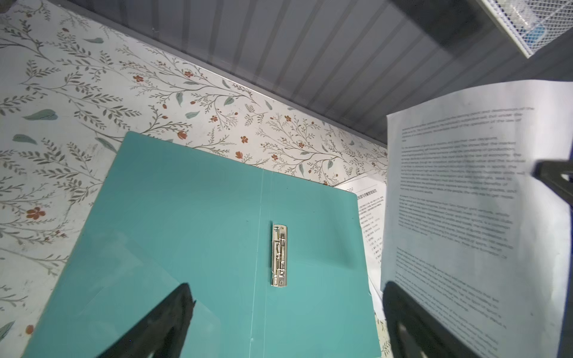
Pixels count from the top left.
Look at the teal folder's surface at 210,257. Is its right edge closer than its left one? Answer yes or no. no
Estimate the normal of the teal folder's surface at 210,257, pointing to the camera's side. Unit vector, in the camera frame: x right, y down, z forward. x=0.46, y=-0.42, z=-0.78
